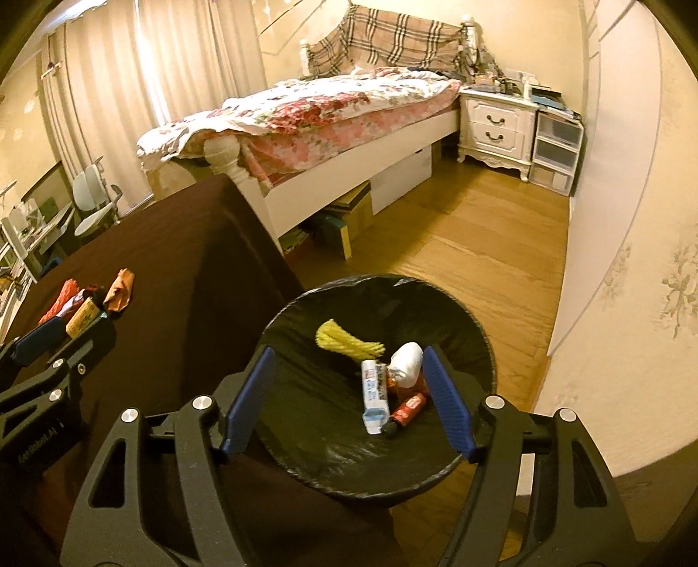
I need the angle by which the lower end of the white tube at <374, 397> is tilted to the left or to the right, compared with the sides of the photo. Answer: To the right by 3 degrees
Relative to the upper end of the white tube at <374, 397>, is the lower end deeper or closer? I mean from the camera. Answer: Closer
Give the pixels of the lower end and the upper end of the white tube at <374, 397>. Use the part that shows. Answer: <377, 434> and <372, 359>
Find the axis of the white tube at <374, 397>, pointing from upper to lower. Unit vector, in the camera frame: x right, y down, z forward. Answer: [0.00, 0.68, -0.73]
